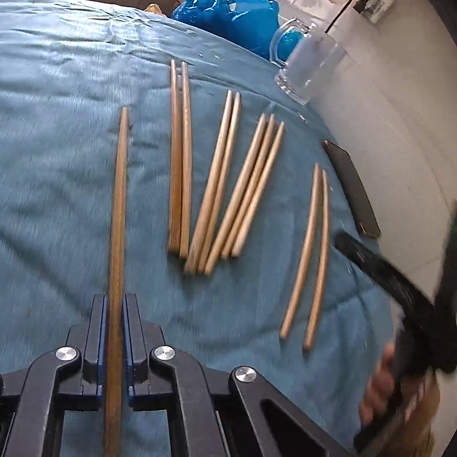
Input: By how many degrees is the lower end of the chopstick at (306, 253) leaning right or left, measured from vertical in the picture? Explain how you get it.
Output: Ends: lower (280, 339); upper (317, 163)
Result: Left by 12 deg
